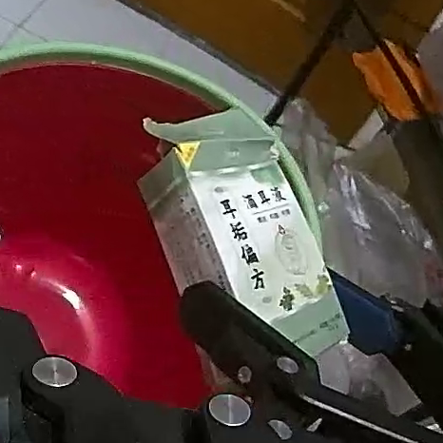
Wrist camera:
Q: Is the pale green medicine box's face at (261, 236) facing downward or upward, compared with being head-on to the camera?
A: Up
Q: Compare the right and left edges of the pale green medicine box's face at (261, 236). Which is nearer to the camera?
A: Left
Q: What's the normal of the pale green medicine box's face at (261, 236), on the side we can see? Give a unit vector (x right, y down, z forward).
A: (0.63, -0.45, -0.63)
